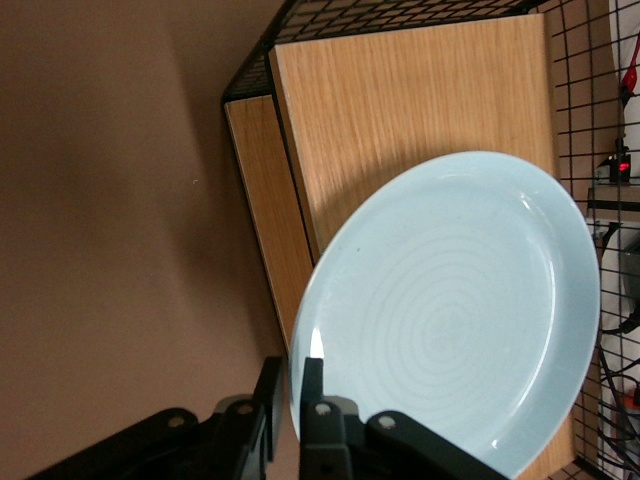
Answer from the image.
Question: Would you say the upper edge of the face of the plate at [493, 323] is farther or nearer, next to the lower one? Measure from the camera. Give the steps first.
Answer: Normal (right, down, forward): (0.27, 0.15, -0.95)
Result: nearer

